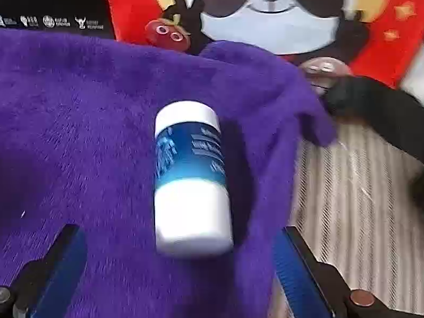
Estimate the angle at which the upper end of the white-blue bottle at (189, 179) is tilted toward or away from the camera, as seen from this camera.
29° away from the camera
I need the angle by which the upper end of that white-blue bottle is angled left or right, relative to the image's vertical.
4° left
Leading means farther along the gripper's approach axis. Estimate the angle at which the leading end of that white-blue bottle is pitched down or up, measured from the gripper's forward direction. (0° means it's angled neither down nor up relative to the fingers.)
42° up
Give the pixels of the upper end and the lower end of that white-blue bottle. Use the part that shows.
(183, 101) and (195, 258)
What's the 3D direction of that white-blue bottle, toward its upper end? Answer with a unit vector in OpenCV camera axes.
(-0.10, -0.86, 0.50)
